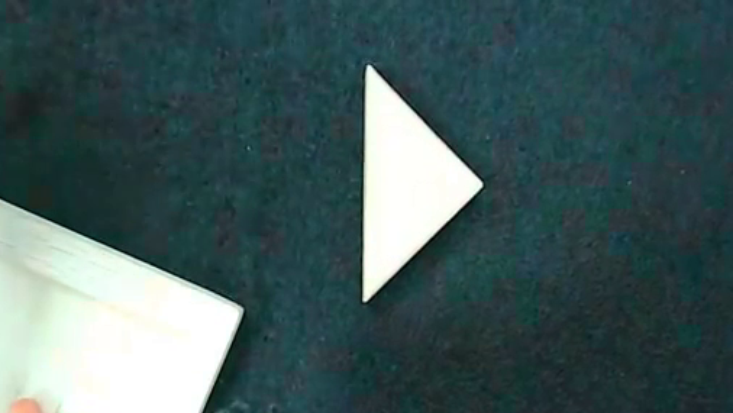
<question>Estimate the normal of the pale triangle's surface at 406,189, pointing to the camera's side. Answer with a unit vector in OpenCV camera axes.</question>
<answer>[0.08, -0.06, -0.99]</answer>
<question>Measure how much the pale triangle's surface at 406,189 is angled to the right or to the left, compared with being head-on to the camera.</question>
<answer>To the right by 8 degrees</answer>
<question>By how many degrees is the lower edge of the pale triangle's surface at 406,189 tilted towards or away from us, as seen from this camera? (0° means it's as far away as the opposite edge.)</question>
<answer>Towards us by 5 degrees</answer>
